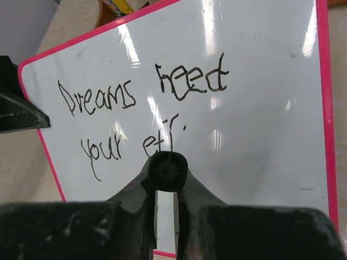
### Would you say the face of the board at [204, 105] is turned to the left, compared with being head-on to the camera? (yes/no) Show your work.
Normal (right, down, forward): [-0.41, 0.26, -0.87]
Result: yes

